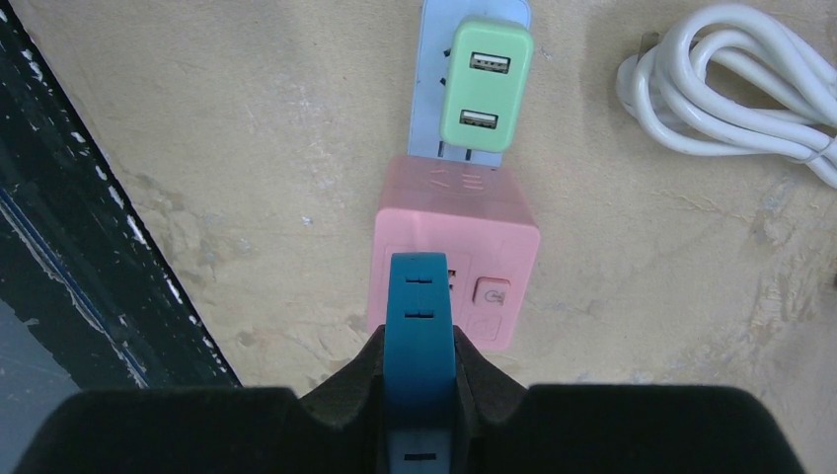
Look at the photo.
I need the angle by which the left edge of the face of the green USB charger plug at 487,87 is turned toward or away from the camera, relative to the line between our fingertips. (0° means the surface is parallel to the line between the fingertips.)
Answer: 6° away
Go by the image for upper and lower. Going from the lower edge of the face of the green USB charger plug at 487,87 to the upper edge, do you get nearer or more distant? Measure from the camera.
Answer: nearer
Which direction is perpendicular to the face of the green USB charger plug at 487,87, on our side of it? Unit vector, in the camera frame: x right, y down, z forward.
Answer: [-0.11, 0.46, -0.88]
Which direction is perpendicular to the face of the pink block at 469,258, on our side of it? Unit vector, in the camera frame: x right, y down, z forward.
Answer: [-0.03, 0.47, -0.88]
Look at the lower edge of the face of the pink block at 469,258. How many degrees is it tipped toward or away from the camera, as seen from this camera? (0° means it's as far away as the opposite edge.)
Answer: 31° away
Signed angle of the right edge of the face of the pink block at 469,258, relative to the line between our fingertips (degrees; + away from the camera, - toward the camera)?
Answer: -1
